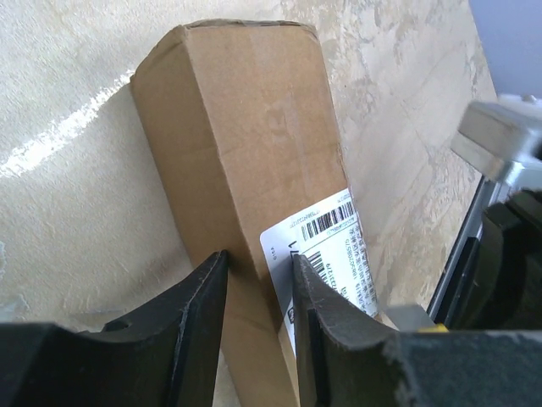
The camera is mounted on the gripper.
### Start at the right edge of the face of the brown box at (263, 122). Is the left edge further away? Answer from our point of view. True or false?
False

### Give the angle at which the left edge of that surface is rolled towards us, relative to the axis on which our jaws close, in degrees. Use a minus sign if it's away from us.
39

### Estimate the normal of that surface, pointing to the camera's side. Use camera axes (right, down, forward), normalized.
[0.64, 0.03, -0.77]

